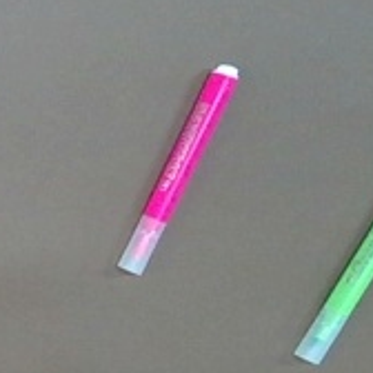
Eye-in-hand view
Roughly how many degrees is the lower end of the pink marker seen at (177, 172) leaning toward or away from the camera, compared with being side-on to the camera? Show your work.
Ends: lower (128, 272); upper (230, 65)
Axis, upper to lower (right, down, forward): [-0.39, 0.92, -0.03]
Result: toward the camera by 2°
